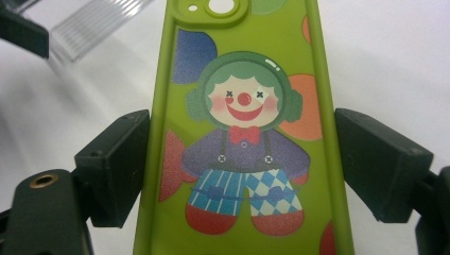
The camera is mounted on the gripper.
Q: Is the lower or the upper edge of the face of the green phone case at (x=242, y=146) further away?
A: The upper edge.
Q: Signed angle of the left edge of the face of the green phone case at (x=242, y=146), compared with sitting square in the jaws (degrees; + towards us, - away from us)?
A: -3
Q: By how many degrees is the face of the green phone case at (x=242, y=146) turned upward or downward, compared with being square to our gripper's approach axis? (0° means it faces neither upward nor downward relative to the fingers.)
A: Upward by 37°.
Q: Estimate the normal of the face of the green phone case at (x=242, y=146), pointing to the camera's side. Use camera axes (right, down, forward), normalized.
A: (-0.05, -0.32, -0.95)
